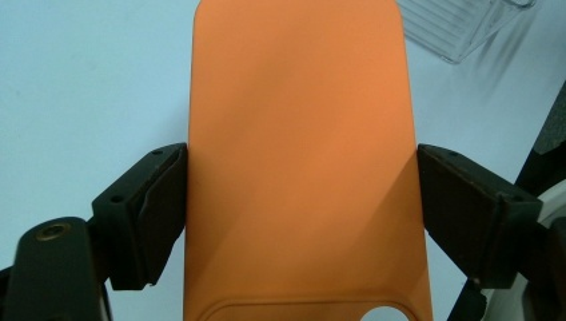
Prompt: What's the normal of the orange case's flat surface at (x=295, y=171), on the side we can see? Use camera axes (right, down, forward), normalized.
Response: (0.01, -0.18, -0.98)

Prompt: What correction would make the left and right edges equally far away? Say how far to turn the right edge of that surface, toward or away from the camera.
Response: turn it 3 deg toward the camera

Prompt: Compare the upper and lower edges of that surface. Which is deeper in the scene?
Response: the upper edge

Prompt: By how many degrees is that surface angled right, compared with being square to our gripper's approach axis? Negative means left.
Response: 1

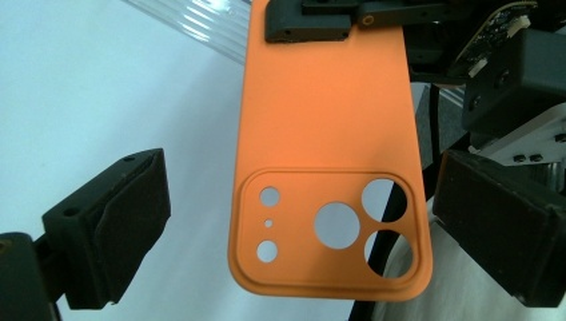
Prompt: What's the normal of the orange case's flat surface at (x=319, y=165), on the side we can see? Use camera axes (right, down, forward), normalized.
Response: (-0.07, -0.34, -0.94)

